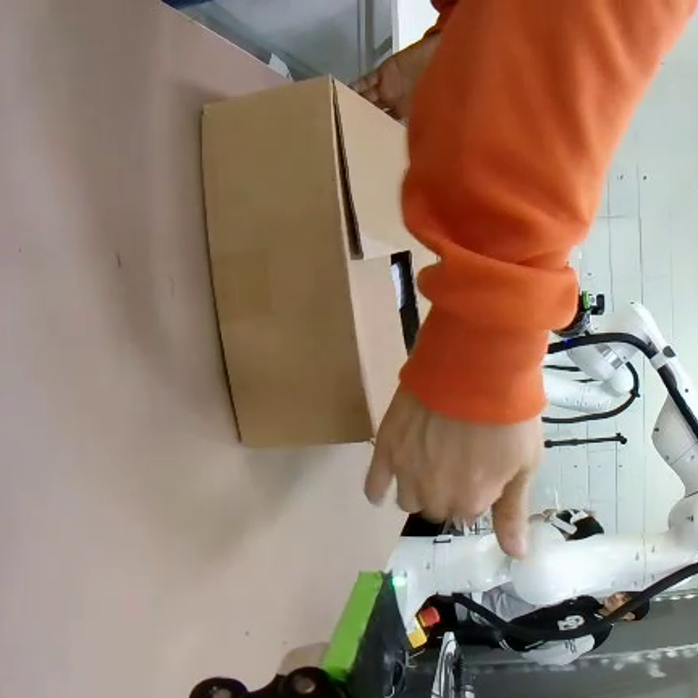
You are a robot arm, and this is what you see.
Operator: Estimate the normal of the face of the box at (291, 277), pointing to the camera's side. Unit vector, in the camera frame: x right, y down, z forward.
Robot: [-0.34, 0.22, -0.92]
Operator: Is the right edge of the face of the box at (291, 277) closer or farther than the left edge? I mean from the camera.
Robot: Closer.
